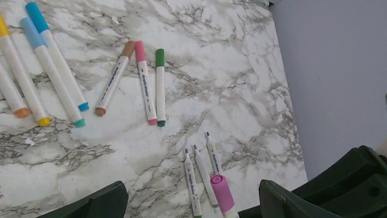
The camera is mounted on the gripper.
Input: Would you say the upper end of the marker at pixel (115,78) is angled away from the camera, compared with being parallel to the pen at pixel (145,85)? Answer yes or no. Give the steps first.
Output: Ends: upper (133,41); lower (97,115)
Axis, lower to upper (right, down, forward): (0.23, -0.80, 0.56)
Other ends: upper (138,41); lower (153,125)
Other axis, lower to upper: (-0.18, -0.96, 0.21)
Result: Yes
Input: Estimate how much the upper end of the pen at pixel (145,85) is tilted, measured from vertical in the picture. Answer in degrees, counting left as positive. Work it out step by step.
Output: Ends: upper (138,41); lower (153,125)
Result: 10
